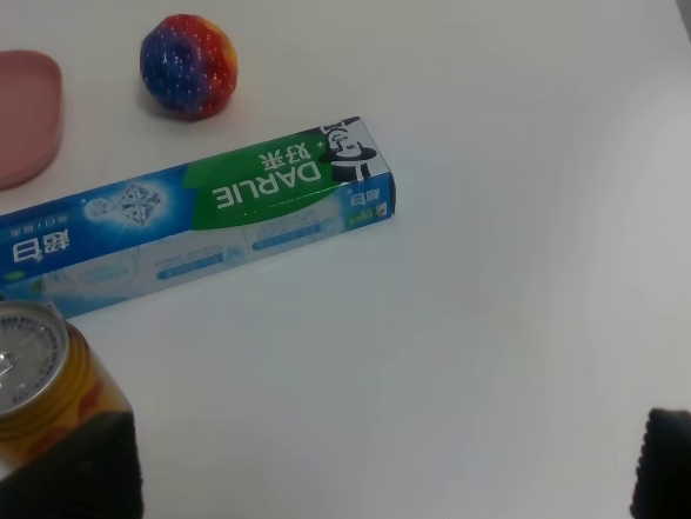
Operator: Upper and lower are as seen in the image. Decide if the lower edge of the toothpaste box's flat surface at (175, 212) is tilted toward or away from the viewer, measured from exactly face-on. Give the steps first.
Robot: Normal (right, down, forward): x=-0.05, y=-0.59, z=-0.80
Result: Toward
